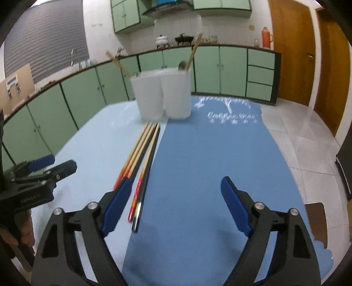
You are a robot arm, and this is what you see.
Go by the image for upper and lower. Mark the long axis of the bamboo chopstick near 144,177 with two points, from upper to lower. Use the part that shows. 159,124 and 131,231
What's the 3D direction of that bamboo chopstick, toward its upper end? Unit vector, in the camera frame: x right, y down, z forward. [0.05, -0.61, 0.79]
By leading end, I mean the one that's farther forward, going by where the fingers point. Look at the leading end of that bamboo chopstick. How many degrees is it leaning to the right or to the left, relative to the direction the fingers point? 3 degrees to the right
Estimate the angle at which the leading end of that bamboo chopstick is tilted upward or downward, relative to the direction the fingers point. 23 degrees upward
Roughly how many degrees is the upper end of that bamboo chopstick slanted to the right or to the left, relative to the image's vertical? 15 degrees to the right
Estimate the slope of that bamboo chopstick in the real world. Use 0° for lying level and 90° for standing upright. 1 degree
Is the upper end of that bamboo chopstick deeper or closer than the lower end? deeper
